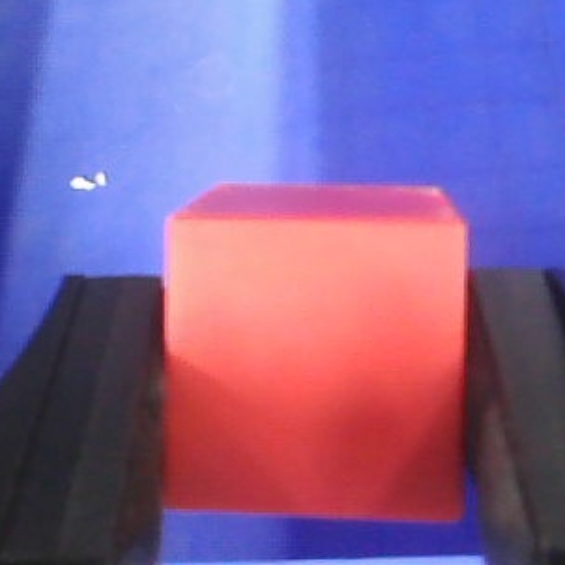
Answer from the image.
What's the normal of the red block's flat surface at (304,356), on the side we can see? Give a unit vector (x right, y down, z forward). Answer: (-0.06, 0.29, -0.96)
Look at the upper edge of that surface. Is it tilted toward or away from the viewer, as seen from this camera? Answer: toward the viewer
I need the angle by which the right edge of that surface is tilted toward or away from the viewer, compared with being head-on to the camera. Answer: 2 degrees toward the viewer
